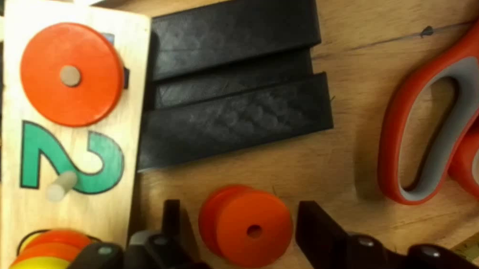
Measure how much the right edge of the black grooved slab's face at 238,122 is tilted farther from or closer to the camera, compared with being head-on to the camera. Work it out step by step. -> Normal (right, down, forward): [0.20, 0.05, -0.98]
Result: 12° farther
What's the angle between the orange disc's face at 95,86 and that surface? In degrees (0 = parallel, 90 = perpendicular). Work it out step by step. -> Normal (right, down, forward): [0.28, 0.10, -0.96]
Other normal: [0.20, 0.05, -0.98]
Result: 5°
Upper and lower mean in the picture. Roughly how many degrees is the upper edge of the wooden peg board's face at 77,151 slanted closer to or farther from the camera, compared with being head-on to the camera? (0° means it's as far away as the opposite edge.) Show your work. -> Normal (right, down, forward): [0.27, 0.12, -0.95]
Result: 10° closer
